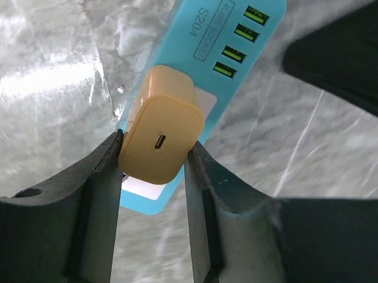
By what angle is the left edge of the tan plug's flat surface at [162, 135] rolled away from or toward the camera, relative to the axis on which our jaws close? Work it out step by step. Normal (right, down, forward): [0.10, 0.51, -0.85]
Line between the fingertips: [1.00, 0.01, 0.07]
Result: toward the camera by 3 degrees
